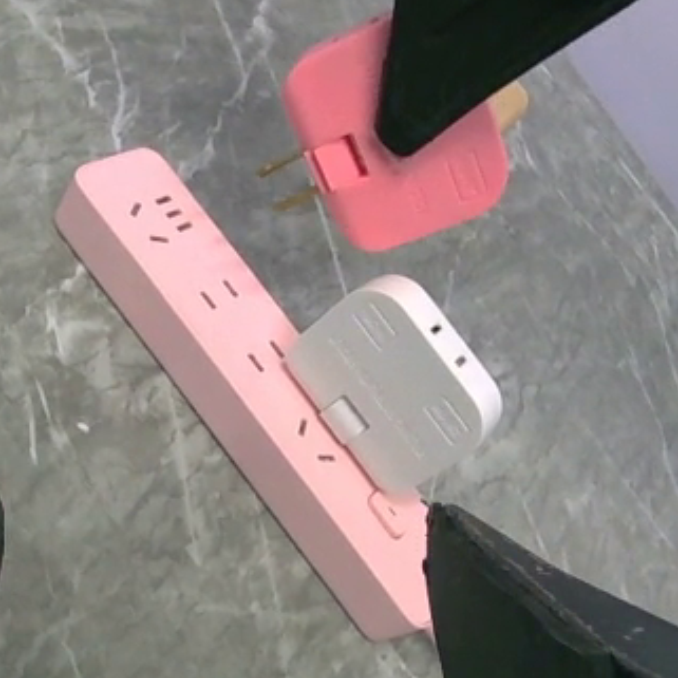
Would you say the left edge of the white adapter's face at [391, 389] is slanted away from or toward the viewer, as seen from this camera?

away

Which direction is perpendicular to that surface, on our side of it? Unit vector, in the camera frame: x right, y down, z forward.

[-0.51, 0.34, -0.79]

